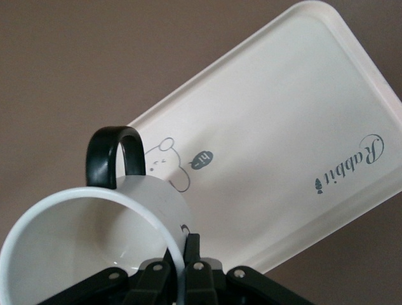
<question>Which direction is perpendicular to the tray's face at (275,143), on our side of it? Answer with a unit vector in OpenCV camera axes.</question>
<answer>[-0.10, 0.02, -0.99]</answer>
